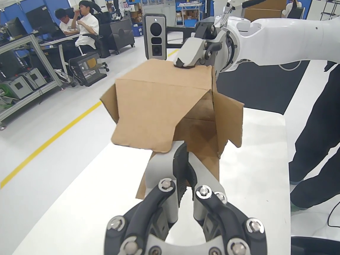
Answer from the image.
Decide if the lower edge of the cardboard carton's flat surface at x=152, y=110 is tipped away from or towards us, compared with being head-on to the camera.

Towards.

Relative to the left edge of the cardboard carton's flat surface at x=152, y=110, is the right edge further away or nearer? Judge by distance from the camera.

Nearer.

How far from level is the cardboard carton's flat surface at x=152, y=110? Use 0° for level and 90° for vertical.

31 degrees.

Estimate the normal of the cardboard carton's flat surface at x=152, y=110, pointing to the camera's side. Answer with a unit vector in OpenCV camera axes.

[-0.12, -0.34, -0.93]

